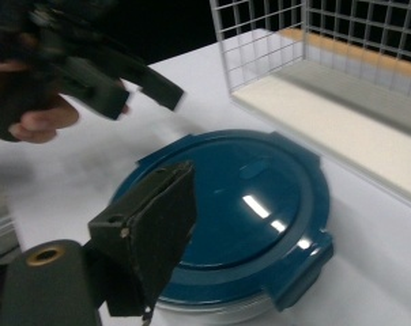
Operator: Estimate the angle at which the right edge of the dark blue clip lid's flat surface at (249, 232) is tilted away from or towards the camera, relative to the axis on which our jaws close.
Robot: towards by 2 degrees
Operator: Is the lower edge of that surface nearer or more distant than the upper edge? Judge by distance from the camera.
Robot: nearer
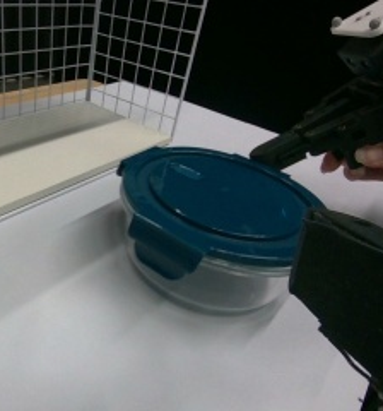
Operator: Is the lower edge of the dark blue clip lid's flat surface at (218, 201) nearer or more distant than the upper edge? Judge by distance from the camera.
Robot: nearer
